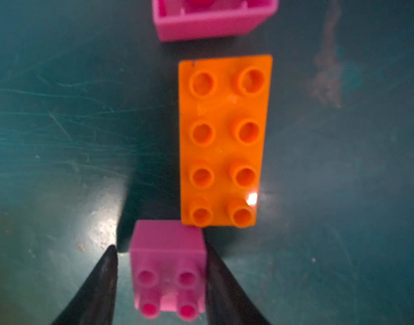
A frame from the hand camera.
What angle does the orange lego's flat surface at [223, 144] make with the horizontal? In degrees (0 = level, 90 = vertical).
1°
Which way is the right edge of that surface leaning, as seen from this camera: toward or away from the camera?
Away
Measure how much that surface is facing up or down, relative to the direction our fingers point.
Up by 12°
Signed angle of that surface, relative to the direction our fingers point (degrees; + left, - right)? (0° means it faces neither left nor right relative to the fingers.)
6
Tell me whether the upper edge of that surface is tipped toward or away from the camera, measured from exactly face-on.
Toward
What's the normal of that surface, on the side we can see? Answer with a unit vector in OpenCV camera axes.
[0.17, 0.31, -0.94]
